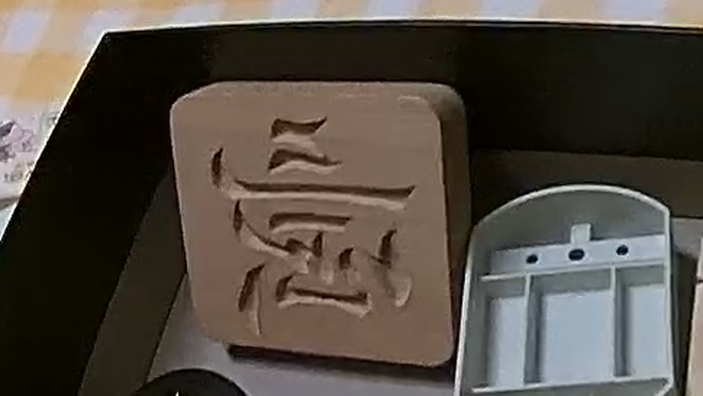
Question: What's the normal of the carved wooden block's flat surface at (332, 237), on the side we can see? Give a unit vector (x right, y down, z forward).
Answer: [-0.46, 0.26, -0.85]

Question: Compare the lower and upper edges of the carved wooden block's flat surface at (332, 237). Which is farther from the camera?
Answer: Lower

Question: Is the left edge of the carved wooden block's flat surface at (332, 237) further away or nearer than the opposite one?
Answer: Further away

